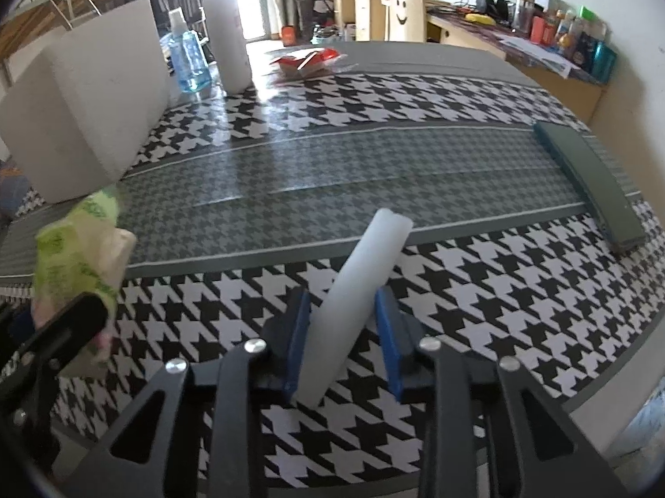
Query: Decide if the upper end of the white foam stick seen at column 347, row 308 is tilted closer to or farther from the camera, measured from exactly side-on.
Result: Farther.
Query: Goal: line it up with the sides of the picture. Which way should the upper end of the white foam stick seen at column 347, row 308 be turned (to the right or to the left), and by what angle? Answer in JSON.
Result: {"turn": "left", "degrees": 27}
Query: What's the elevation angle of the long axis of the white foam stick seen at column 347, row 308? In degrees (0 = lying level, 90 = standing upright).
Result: 3°.
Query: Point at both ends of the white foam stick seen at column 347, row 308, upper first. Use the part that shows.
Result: column 393, row 211 and column 298, row 401
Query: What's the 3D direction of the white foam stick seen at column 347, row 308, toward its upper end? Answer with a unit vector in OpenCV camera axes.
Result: x=0.45, y=-0.80, z=0.40
